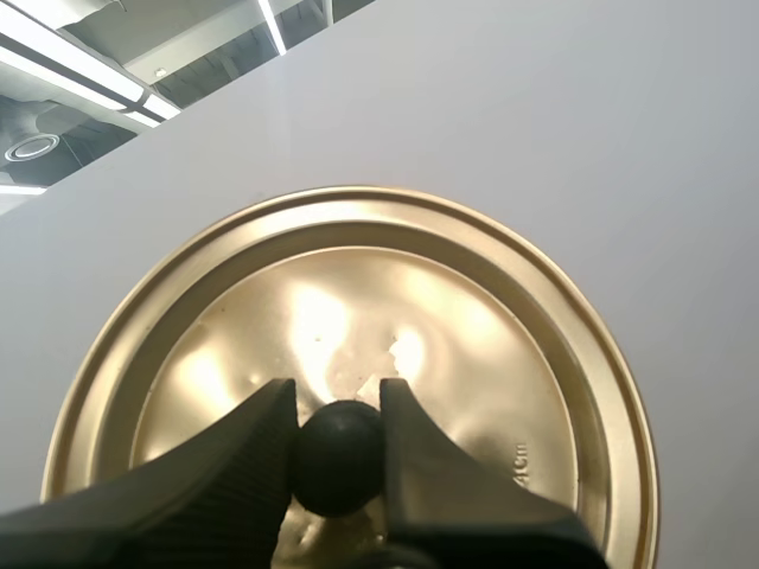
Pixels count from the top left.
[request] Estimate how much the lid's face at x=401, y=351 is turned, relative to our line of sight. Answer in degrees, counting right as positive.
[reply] -2
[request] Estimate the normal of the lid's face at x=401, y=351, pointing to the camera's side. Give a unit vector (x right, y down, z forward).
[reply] x=-0.08, y=-0.23, z=-0.97
